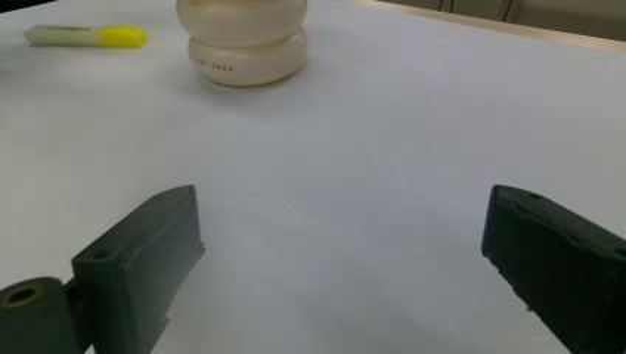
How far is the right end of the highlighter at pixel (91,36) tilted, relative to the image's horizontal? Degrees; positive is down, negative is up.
1
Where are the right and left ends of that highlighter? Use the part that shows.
(147,36) and (24,35)
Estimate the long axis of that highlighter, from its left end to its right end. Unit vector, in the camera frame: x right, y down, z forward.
x=1.00, y=0.02, z=-0.03
